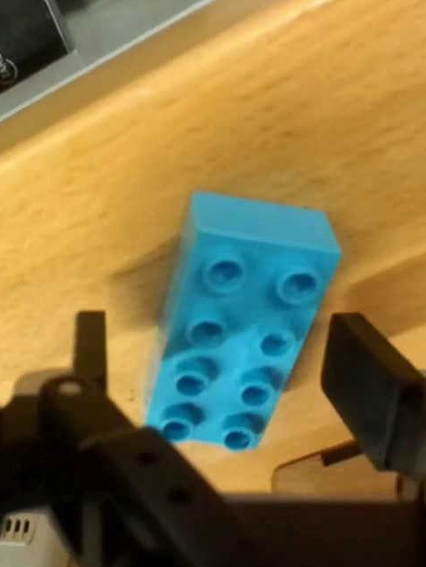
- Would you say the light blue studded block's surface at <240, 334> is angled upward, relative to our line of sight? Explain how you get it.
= Normal (right, down, forward): (0.08, 0.55, -0.83)
Result: no
